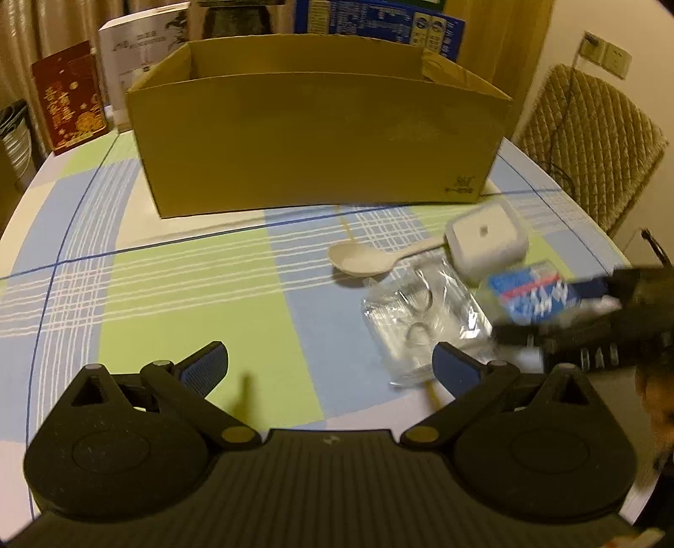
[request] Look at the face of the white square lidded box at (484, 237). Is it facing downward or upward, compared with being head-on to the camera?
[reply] up
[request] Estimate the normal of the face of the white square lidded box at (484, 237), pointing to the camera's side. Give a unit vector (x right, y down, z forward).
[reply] [-0.56, -0.54, -0.63]
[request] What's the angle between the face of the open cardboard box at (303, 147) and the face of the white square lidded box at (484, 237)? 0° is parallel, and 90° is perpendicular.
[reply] 80 deg
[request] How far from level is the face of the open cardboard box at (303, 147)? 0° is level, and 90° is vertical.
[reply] 89 deg
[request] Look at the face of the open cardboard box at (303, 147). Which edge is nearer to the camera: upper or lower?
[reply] upper
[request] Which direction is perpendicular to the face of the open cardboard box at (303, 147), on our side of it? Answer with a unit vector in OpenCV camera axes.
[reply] [0.19, 0.79, -0.58]
